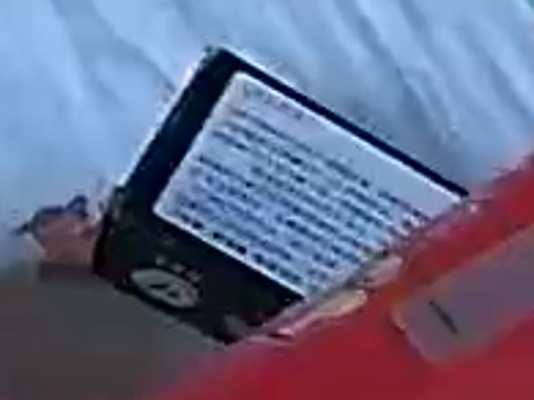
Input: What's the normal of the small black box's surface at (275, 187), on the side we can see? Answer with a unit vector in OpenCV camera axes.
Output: (0.30, -0.58, -0.76)
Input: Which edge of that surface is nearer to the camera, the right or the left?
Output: the left edge
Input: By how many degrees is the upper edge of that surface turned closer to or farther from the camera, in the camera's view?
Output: farther from the camera by 38 degrees
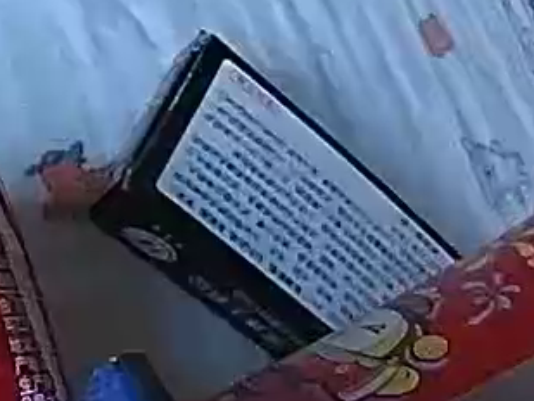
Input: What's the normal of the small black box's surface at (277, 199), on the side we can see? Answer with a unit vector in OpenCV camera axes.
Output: (0.55, -0.36, -0.75)
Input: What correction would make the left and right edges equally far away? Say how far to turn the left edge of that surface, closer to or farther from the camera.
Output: turn it farther from the camera by 37 degrees
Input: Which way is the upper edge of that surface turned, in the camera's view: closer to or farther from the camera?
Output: farther from the camera
